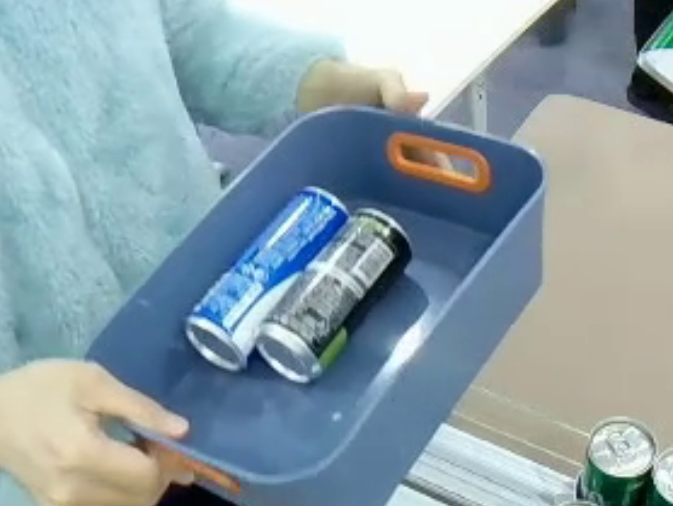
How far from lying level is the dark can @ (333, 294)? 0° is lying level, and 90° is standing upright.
4°
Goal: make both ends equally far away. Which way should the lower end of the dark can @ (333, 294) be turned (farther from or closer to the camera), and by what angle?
Turn it farther from the camera by 25°
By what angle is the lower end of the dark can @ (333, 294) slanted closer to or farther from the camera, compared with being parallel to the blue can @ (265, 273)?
Closer by 2°
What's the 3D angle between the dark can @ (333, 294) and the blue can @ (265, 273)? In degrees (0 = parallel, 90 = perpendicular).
3°
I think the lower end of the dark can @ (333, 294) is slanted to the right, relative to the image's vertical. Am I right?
No
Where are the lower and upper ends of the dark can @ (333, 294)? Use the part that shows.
(274, 369) and (394, 222)
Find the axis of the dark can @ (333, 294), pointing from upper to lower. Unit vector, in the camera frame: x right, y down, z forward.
(-0.57, 0.68, -0.45)
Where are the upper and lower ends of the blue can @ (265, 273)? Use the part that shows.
(330, 193) and (201, 355)
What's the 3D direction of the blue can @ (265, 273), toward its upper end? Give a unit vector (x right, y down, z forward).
(0.56, -0.72, 0.42)
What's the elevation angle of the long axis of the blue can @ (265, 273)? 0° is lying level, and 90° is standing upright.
6°
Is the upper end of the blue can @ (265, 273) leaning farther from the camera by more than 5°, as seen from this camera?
Yes
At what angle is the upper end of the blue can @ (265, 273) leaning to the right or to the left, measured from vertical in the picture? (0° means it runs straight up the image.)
Right by 39°
